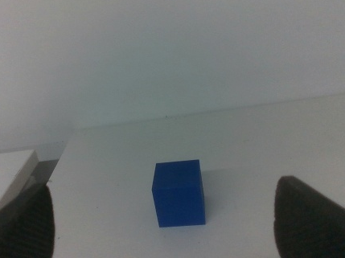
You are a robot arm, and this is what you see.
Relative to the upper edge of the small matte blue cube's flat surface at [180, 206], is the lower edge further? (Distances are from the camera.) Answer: yes
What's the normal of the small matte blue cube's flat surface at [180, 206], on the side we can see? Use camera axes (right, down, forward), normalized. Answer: x=-0.01, y=0.48, z=-0.88
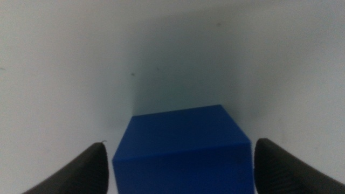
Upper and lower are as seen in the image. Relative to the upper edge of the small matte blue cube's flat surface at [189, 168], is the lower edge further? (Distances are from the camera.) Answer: yes
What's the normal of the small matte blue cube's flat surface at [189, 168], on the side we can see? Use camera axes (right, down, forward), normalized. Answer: x=0.03, y=0.16, z=-0.99
